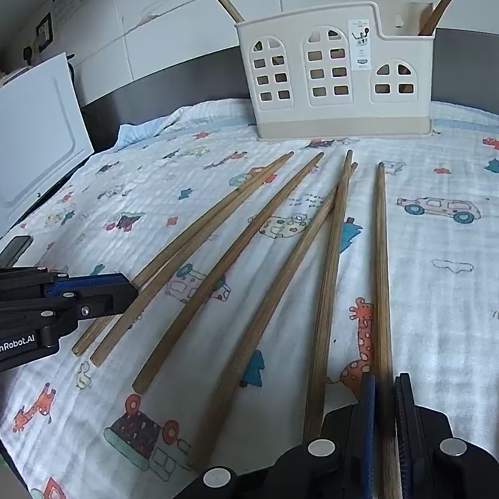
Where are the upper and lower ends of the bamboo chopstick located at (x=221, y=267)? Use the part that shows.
(x=322, y=153) and (x=137, y=392)

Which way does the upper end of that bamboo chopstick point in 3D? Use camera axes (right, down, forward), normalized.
(0.51, -0.64, 0.58)

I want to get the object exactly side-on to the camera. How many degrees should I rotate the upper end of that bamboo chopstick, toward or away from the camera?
turn it 38° toward the camera

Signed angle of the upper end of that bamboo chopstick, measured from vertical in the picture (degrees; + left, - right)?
-38

